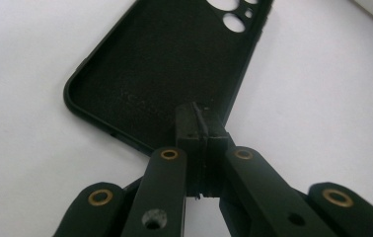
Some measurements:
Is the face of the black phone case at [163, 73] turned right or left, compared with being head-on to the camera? Right
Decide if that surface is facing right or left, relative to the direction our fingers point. Right
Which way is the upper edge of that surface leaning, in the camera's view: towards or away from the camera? Away from the camera
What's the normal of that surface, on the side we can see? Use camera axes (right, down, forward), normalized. (0.31, -0.36, -0.88)
